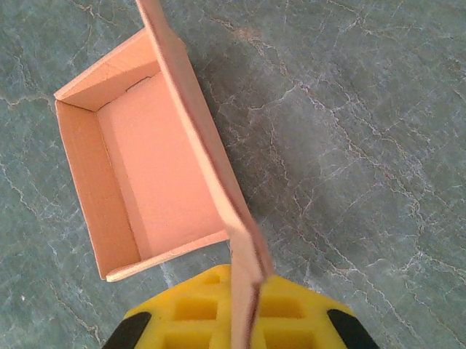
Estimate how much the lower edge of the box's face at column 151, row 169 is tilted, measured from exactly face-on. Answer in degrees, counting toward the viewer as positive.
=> 4
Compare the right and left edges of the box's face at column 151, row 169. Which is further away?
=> Left.
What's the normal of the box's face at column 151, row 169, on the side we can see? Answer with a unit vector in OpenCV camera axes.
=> (-0.26, -0.04, -0.97)
